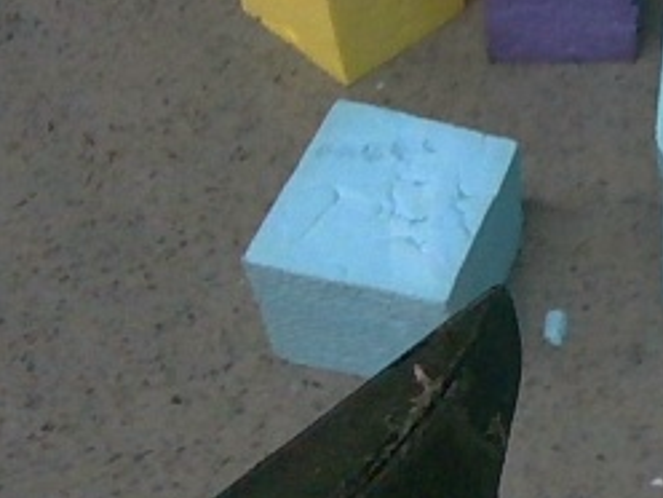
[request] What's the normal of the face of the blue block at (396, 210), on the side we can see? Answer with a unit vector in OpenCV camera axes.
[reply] [-0.15, -0.56, -0.82]
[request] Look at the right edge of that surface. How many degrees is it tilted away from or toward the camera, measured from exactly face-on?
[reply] Toward by 8°
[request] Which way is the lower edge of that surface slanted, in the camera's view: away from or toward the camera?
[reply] Toward
